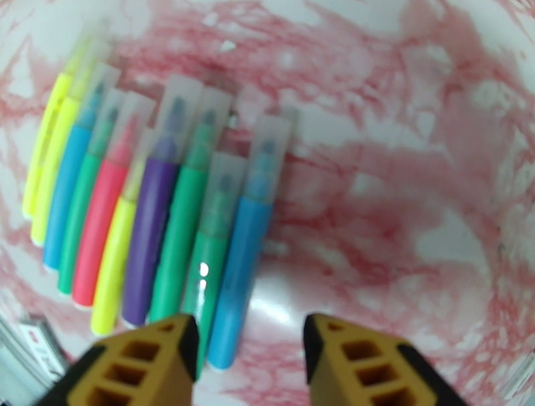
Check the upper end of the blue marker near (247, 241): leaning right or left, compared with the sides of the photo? right
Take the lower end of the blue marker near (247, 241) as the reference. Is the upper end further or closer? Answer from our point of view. closer
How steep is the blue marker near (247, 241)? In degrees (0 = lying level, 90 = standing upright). 5 degrees
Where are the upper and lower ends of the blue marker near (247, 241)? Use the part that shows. (277, 108) and (217, 369)
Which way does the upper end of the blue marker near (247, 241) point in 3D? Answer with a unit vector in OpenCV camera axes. (0.22, -0.97, -0.08)
